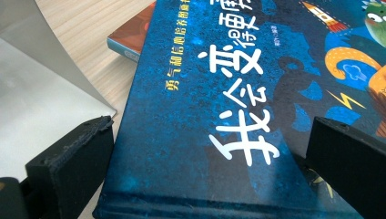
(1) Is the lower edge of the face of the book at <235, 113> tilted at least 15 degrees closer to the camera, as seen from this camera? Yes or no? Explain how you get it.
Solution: Normal (right, down, forward): [0.10, -0.52, -0.85]
Result: yes
